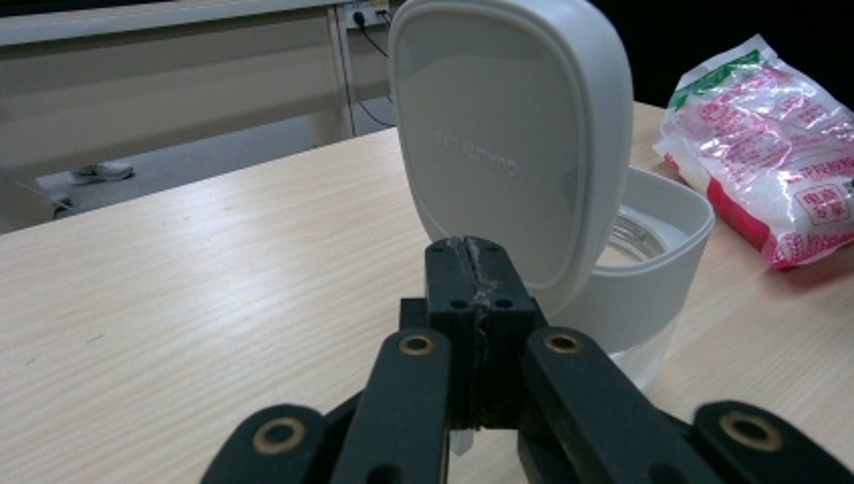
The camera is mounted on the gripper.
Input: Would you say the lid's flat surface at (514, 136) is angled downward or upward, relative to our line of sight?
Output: Downward.
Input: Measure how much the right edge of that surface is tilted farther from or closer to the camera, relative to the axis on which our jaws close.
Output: 53 deg closer to the camera.
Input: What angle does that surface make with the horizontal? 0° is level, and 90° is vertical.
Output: 86 deg.
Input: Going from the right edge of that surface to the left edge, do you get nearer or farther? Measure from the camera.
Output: Farther.
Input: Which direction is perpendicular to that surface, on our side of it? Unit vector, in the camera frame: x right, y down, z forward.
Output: [-0.80, 0.42, -0.43]
